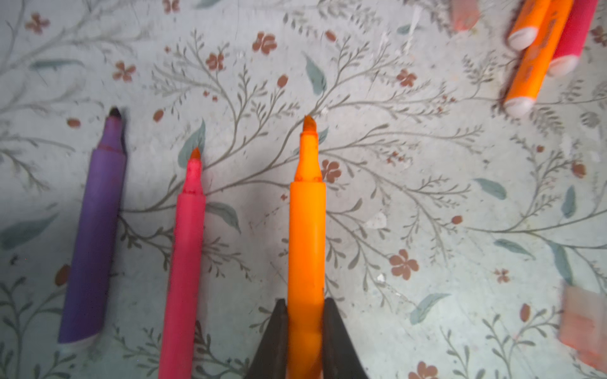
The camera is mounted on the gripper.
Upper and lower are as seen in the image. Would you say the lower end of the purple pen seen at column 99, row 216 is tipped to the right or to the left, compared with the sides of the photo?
to the left

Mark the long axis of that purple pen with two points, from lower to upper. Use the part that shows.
column 80, row 343 and column 115, row 107

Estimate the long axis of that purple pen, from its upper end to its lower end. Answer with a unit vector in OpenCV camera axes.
(-0.03, 0.99, -0.14)

